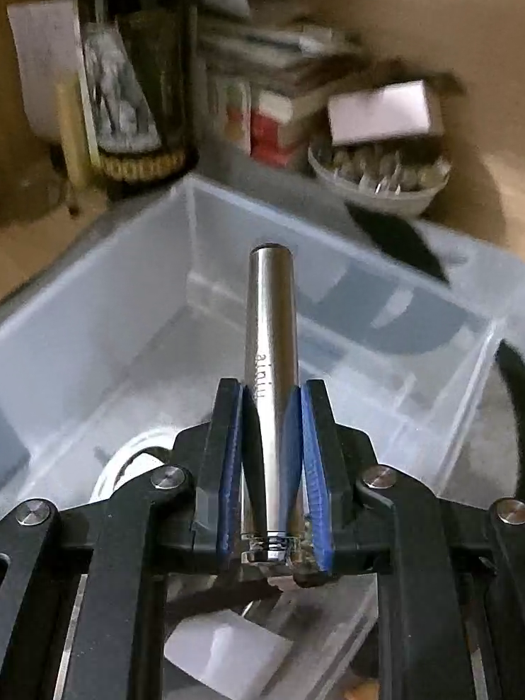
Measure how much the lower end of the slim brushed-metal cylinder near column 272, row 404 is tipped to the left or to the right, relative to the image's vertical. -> Right by 1 deg
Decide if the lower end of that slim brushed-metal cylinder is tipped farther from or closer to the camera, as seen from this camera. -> Closer
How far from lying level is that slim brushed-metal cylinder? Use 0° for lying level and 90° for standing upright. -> 7 deg
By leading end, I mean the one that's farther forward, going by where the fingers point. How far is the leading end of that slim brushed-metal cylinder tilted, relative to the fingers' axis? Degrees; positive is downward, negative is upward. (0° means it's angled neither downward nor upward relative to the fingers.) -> -39
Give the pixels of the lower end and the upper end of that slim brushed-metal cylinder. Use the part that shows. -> column 276, row 563 and column 268, row 244
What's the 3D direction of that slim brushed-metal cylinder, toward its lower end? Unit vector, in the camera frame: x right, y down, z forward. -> (0.01, 0.88, -0.47)
